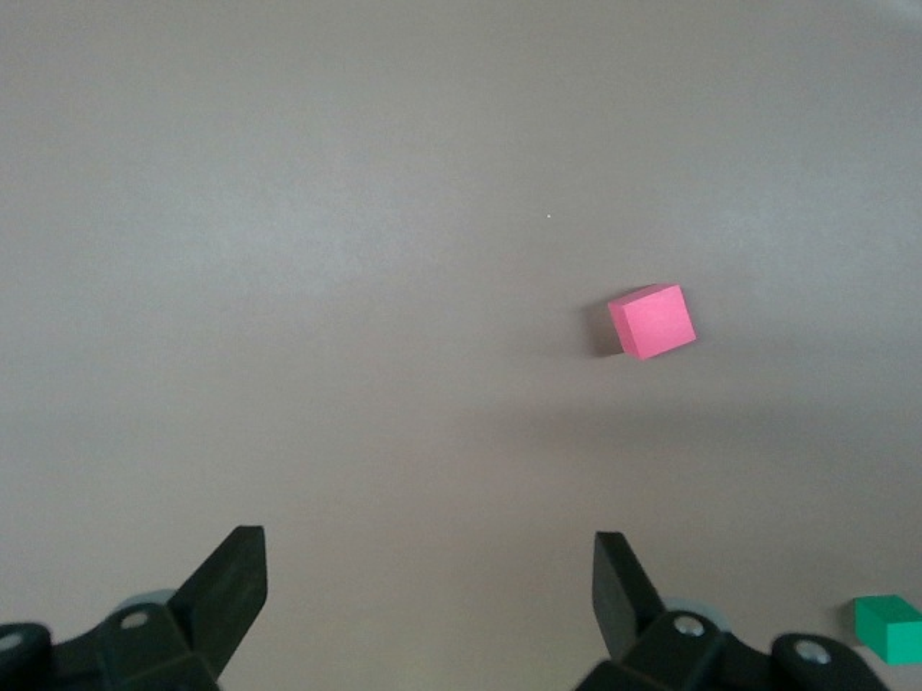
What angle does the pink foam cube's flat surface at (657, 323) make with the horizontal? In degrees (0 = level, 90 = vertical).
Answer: 0°
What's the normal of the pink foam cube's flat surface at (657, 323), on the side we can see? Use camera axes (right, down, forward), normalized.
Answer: (-0.02, 0.11, -0.99)
